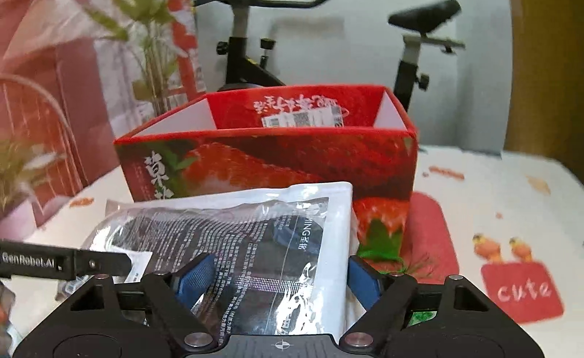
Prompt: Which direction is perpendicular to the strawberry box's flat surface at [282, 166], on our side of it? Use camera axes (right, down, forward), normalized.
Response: [-0.23, 0.47, -0.85]

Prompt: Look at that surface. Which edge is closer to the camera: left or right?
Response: The right edge.

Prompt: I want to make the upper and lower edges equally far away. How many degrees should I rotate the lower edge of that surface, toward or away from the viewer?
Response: Turn it toward the viewer by 26°.

